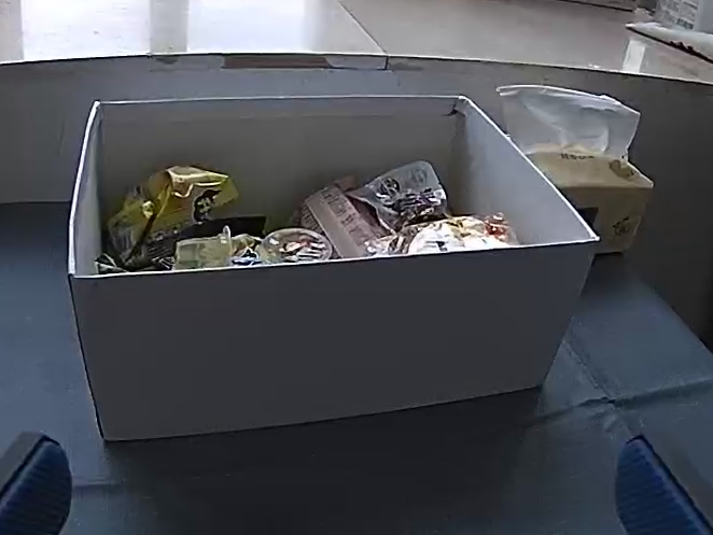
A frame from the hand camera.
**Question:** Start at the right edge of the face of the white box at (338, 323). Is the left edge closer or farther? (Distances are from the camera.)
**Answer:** Closer.

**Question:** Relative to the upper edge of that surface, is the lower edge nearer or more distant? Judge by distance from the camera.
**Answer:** More distant.

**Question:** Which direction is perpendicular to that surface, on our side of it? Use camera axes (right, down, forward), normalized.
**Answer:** (0.27, 0.60, -0.75)

